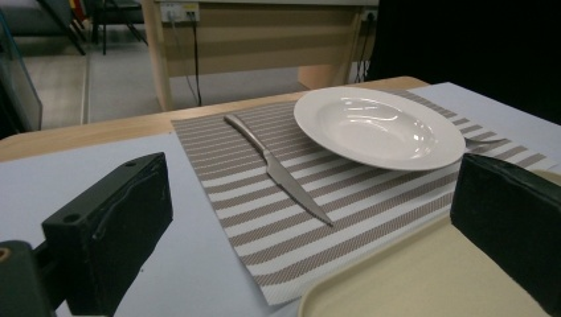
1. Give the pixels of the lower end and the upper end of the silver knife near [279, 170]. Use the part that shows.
[329, 228] and [229, 113]
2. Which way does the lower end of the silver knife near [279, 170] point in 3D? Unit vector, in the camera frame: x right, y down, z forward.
x=0.50, y=0.55, z=-0.67
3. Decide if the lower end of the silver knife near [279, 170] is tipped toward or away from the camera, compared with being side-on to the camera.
toward the camera
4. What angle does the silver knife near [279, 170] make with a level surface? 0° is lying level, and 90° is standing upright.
1 degree
